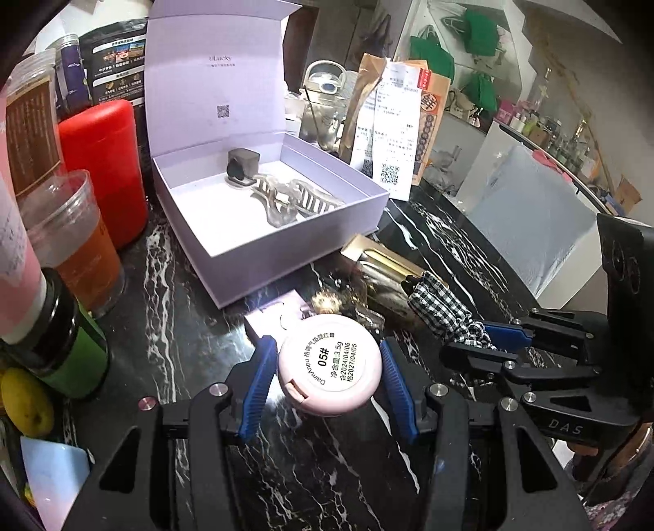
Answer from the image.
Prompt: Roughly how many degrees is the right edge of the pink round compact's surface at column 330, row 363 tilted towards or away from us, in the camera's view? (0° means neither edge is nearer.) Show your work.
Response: Normal (right, down, forward): [0.17, -0.61, -0.77]
Result: 11° away

